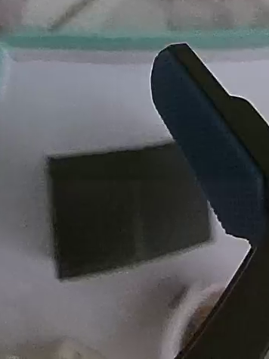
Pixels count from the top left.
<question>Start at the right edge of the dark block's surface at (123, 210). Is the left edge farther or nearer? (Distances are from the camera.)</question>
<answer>nearer</answer>
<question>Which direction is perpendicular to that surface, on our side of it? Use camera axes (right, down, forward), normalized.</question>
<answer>(0.28, 0.05, -0.96)</answer>
